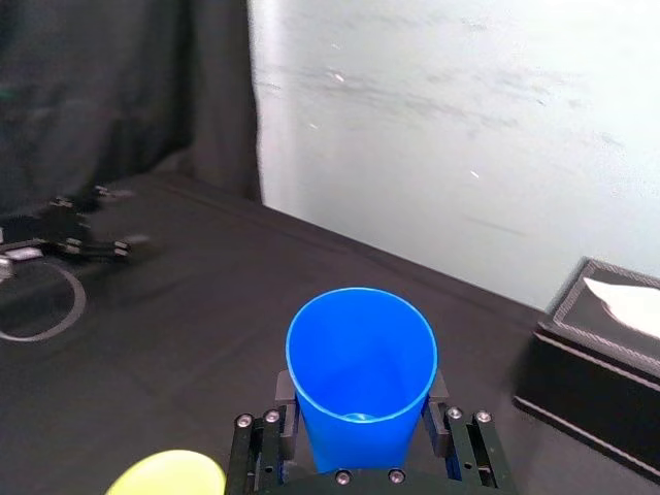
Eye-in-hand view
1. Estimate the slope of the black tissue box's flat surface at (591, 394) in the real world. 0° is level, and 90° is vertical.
88 deg
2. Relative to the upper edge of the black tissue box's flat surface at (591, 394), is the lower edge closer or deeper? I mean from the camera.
deeper
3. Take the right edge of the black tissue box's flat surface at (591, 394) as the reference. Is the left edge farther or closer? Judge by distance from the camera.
farther
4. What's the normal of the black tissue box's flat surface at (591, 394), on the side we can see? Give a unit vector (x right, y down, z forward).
x=-0.68, y=0.42, z=-0.61
